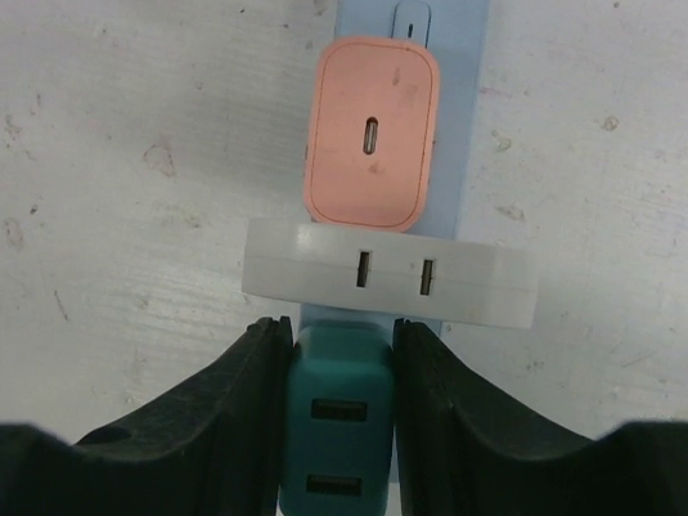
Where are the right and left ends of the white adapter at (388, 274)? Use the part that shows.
(537, 291) and (243, 257)
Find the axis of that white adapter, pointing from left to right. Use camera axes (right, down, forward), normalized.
(0.99, 0.12, -0.02)
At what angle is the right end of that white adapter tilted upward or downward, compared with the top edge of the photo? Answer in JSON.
{"direction": "down", "degrees": 7}
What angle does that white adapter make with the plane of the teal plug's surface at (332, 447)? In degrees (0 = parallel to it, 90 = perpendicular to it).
1°.
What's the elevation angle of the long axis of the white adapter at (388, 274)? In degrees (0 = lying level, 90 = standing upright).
0°.
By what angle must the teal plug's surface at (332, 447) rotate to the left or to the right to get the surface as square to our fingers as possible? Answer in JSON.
{"turn": "right", "degrees": 1}
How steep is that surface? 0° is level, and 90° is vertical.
2°.
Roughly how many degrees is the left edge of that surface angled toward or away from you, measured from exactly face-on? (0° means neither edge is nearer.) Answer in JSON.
{"direction": "away", "degrees": 3}
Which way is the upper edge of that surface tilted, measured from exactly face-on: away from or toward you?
Toward.
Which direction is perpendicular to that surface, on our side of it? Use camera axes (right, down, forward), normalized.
(-0.02, 0.13, -0.99)
